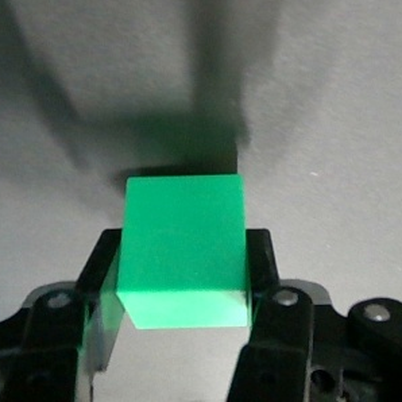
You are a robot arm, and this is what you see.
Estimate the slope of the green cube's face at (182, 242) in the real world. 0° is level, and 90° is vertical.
88°
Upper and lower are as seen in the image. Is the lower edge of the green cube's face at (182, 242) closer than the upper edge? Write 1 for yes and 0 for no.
1
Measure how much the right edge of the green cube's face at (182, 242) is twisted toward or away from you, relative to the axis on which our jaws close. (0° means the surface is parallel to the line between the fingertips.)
0°
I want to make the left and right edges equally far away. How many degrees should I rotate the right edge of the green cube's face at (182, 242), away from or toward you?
turn it away from me by 4°
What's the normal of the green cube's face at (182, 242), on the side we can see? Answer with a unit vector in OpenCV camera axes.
x=-0.04, y=-0.49, z=-0.87
